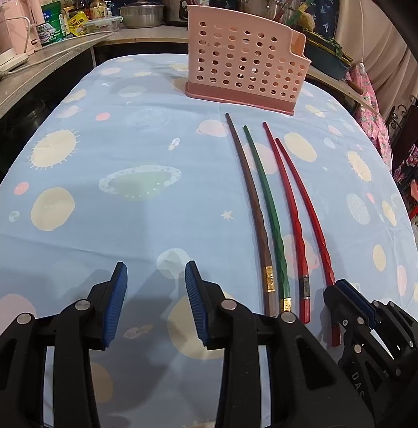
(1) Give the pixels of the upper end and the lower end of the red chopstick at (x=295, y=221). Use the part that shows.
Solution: (x=263, y=122) and (x=304, y=324)
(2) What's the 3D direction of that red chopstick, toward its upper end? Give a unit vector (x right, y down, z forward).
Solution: x=0.00, y=-0.86, z=0.50
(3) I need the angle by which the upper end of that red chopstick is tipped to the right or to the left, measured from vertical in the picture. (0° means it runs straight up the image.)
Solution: 11° left
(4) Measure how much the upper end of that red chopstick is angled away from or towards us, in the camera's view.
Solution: 33° away
